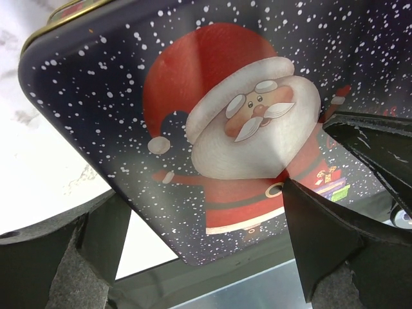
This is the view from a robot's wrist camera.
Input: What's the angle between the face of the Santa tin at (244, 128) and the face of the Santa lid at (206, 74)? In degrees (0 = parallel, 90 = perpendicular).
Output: 1 degree
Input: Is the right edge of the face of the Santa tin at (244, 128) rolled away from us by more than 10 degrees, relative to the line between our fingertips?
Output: yes
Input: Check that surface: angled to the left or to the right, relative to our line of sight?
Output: to the right
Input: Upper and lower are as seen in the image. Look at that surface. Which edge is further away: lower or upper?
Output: the lower edge
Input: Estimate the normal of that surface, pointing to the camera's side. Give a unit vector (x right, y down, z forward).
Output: x=0.31, y=0.60, z=-0.74
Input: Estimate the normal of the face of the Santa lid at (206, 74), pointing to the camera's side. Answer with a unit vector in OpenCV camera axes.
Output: x=0.31, y=0.61, z=-0.73
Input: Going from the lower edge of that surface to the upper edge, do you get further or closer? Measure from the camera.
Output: closer
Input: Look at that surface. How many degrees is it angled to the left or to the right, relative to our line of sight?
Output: 19 degrees to the right
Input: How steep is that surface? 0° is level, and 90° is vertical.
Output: 1 degree
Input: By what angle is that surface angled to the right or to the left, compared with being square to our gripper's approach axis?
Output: 19 degrees to the right
